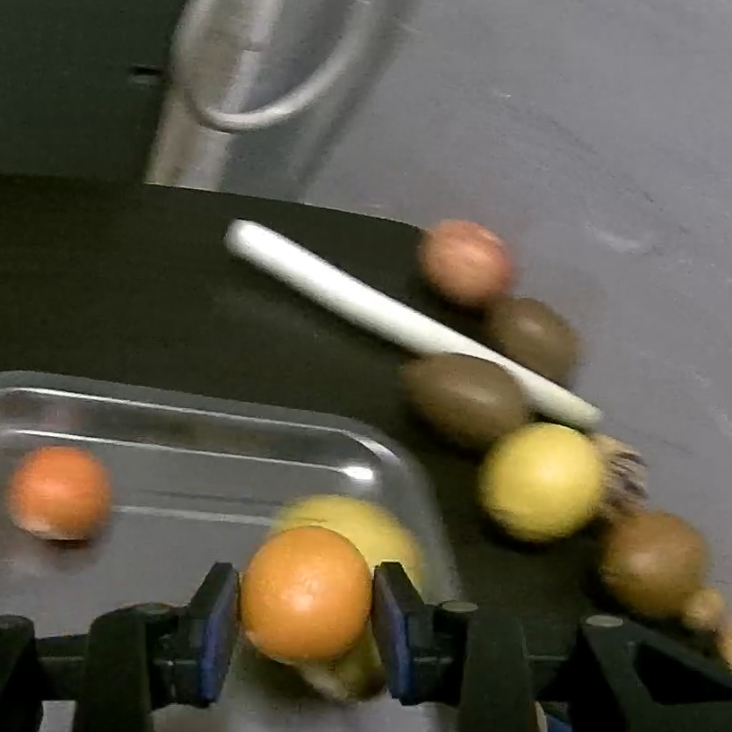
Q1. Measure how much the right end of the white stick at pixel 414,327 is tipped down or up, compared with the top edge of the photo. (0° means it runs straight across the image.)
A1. 26 degrees down

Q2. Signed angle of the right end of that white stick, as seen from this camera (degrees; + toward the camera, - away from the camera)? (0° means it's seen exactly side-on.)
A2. -6

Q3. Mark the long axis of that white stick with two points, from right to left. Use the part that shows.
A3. 601,424 and 223,238

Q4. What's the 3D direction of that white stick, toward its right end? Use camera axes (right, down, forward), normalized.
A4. [0.90, 0.43, 0.06]

